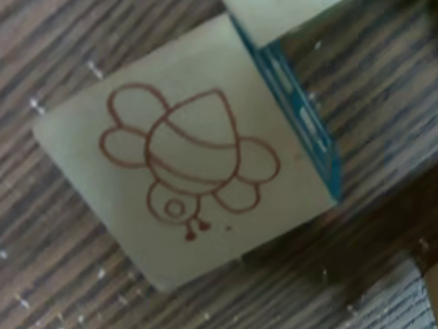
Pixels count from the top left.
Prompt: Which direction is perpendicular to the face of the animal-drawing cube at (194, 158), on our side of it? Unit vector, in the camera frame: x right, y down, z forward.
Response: (-0.21, 0.26, -0.94)

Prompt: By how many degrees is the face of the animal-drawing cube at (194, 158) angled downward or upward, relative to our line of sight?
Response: 15 deg downward

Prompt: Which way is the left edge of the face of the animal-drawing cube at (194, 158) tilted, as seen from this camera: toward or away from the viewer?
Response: Away from the viewer

